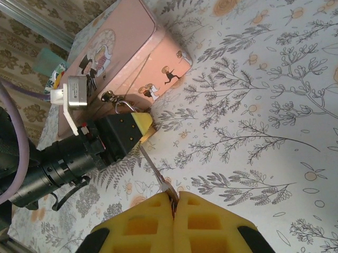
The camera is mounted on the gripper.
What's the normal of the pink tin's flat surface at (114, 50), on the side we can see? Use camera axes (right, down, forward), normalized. [-0.63, -0.33, -0.71]
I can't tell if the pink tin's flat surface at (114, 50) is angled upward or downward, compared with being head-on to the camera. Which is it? Up
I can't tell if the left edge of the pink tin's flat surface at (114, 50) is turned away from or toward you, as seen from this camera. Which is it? Away
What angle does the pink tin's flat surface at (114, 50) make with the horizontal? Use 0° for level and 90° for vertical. 0°
